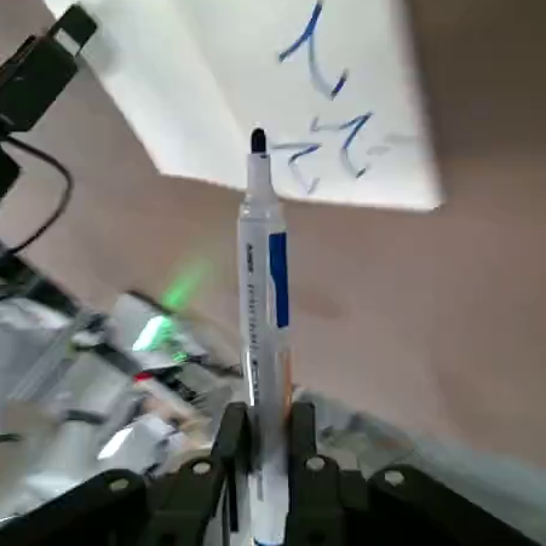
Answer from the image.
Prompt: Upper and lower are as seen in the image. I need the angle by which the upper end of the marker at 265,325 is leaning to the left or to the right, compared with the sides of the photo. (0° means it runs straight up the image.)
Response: To the left by 3 degrees.

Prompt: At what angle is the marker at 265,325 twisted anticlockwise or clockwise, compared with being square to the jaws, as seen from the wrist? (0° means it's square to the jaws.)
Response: Anticlockwise by 1 degree.

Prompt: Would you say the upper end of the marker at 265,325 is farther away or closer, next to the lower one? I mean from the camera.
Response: Closer.

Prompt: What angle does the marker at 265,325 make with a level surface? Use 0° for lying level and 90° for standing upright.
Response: 42 degrees.

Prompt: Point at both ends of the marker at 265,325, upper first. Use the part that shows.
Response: 256,128 and 275,545

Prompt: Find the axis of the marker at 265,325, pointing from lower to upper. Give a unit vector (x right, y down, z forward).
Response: (-0.04, -0.98, -0.18)

